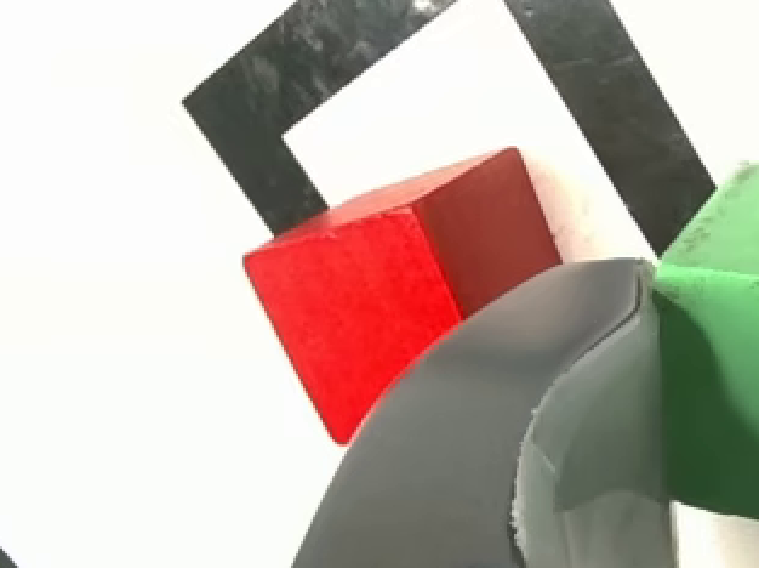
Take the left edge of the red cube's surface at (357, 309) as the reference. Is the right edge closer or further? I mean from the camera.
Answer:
Closer.
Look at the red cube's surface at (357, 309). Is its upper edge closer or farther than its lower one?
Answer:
Closer.
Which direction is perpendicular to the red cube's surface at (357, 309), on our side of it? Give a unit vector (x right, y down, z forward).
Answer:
x=-0.54, y=0.35, z=-0.77
